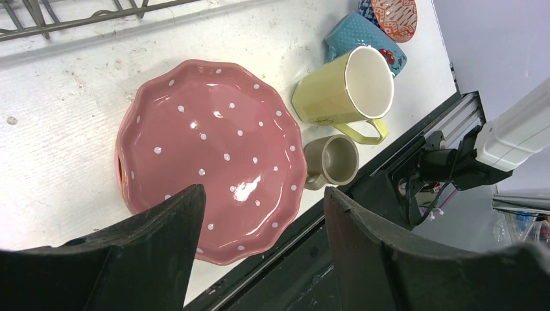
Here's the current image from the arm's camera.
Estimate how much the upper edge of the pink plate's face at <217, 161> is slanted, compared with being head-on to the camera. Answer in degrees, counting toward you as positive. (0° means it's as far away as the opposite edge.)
-8
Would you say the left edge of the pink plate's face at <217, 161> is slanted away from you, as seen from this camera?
no
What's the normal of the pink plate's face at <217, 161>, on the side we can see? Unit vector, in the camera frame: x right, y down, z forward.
(0.60, -0.14, -0.79)
